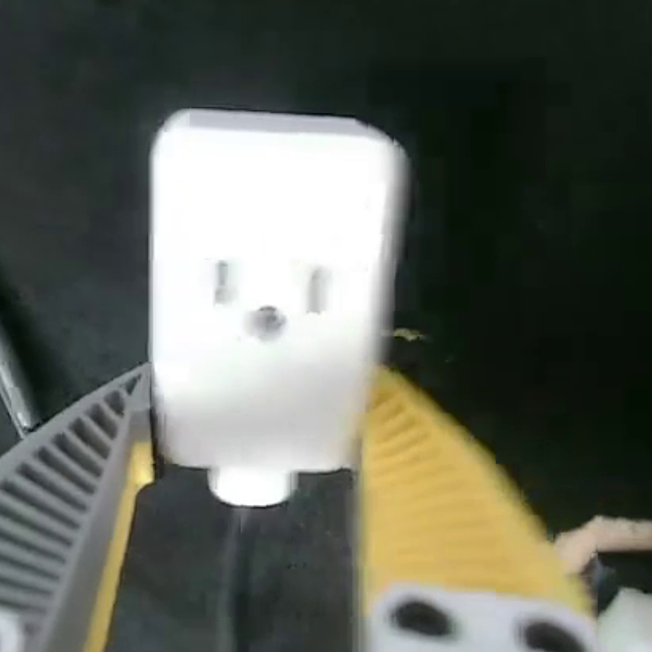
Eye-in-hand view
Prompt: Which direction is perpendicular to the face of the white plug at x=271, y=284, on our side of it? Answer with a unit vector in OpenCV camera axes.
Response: [0.08, 0.36, -0.93]

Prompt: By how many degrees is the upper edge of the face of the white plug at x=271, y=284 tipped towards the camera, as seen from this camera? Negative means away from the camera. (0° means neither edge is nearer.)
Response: 18

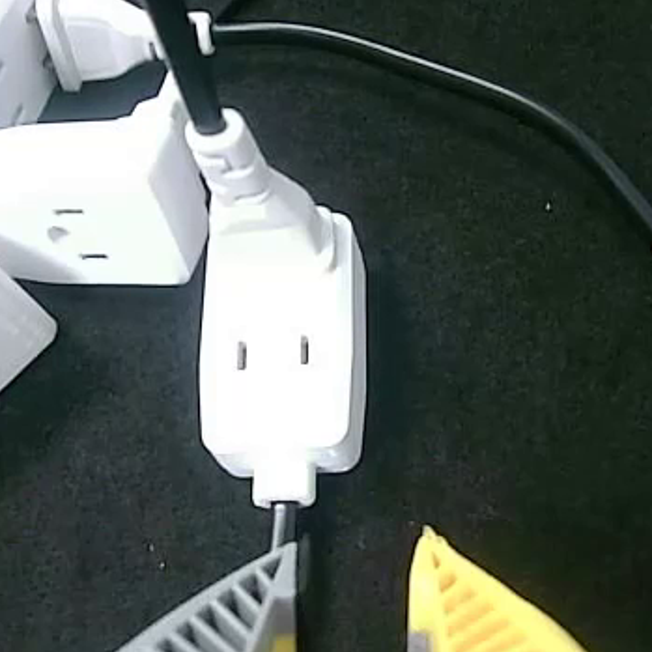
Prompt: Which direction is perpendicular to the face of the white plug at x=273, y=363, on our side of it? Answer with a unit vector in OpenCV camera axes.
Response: [-0.16, -0.22, -0.96]

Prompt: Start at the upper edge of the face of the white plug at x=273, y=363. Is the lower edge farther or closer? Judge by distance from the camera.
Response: Closer.

